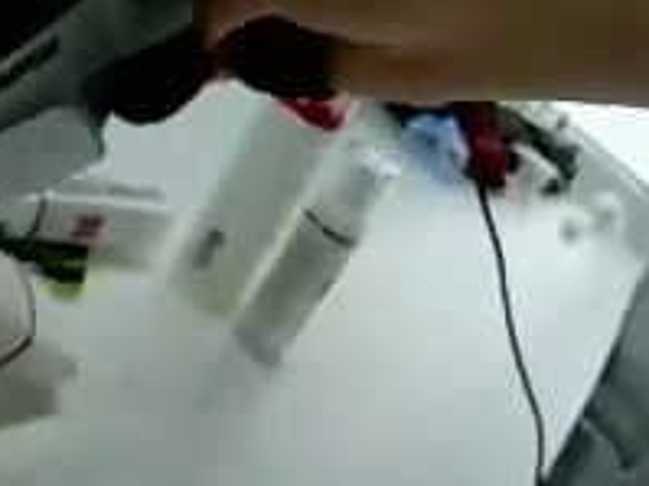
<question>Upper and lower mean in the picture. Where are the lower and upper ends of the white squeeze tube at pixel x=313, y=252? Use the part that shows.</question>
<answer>x=246, y=351 and x=376, y=152</answer>
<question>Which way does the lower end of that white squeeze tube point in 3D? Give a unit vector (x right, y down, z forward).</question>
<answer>x=-0.53, y=0.79, z=0.32</answer>
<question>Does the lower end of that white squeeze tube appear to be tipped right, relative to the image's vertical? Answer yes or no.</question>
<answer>No</answer>
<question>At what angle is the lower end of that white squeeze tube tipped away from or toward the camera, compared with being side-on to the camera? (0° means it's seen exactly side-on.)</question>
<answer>20° away from the camera</answer>
